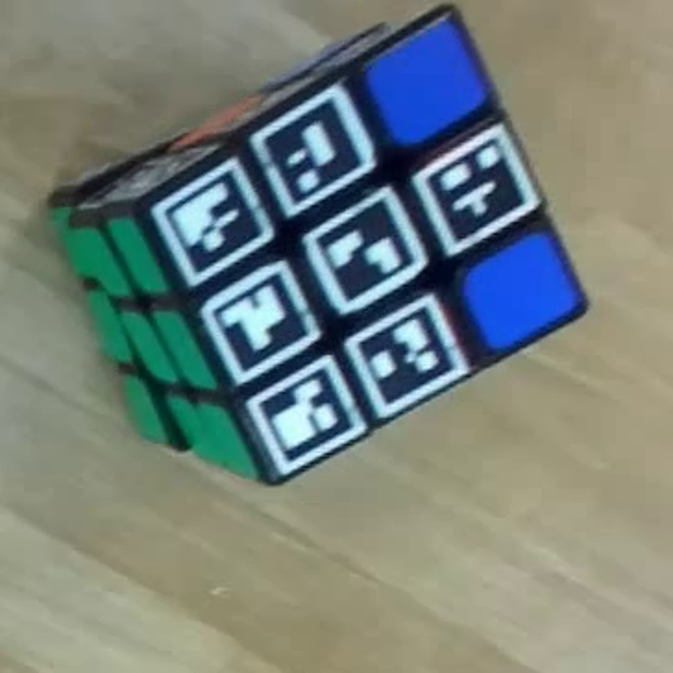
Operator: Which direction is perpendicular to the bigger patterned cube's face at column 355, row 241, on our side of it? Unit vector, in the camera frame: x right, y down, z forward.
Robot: [0.41, 0.04, -0.91]
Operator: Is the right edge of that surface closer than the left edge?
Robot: no
